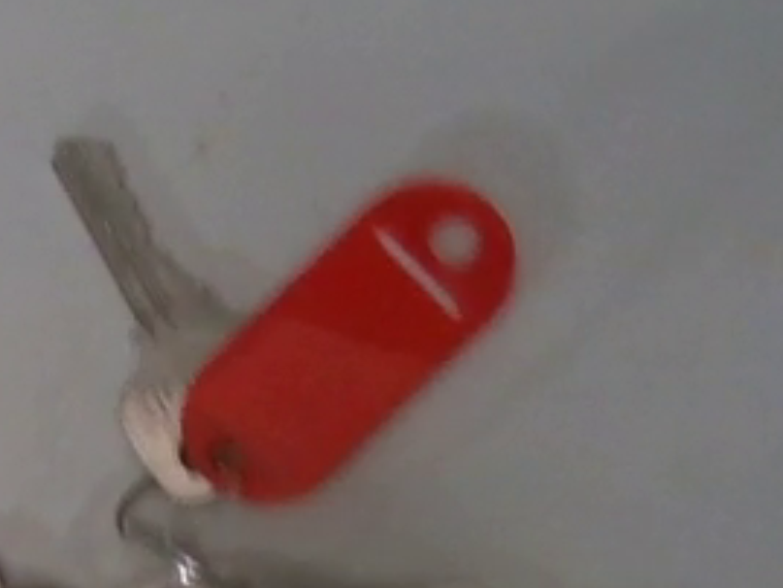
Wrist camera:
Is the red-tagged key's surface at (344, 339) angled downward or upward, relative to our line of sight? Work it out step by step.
Normal (right, down, forward): (0.02, -0.26, -0.97)
Result: Upward.

